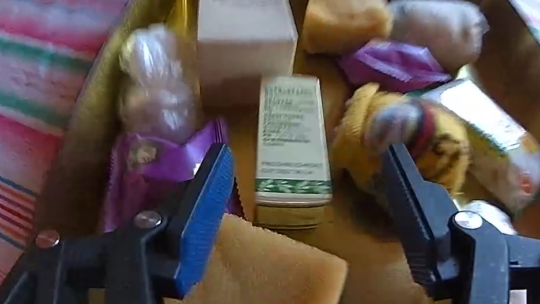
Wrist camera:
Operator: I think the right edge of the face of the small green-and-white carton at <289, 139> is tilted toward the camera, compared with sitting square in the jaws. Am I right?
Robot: No
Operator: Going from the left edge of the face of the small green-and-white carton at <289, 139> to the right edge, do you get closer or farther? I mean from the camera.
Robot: Farther
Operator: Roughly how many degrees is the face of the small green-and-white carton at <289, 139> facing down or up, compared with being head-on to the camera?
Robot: Up by 35 deg
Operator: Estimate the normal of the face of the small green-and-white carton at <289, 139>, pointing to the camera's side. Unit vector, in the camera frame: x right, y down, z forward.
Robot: (0.08, -0.54, -0.84)
